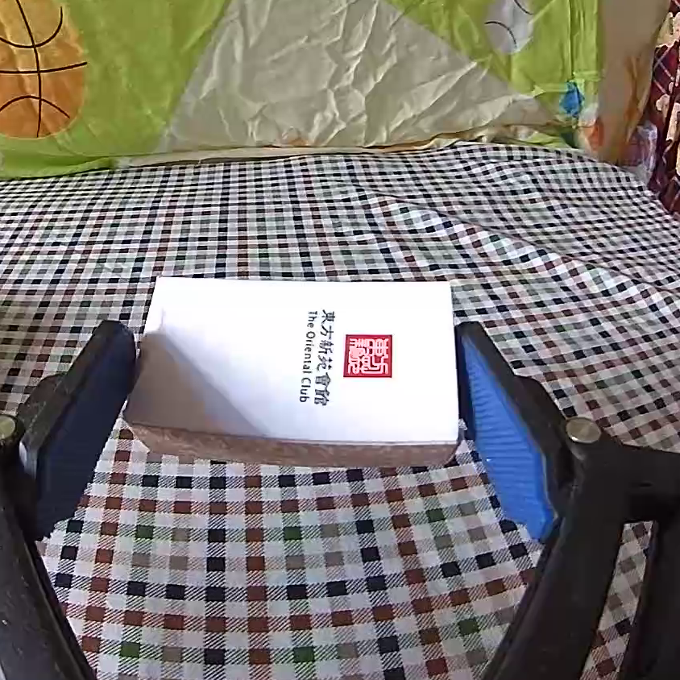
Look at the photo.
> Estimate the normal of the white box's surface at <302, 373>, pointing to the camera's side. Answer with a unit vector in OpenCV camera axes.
[-0.01, -0.41, -0.91]
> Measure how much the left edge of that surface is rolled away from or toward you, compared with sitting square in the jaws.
6 deg away
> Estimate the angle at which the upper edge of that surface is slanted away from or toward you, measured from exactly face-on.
20 deg away
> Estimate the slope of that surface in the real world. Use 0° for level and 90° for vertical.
24 deg
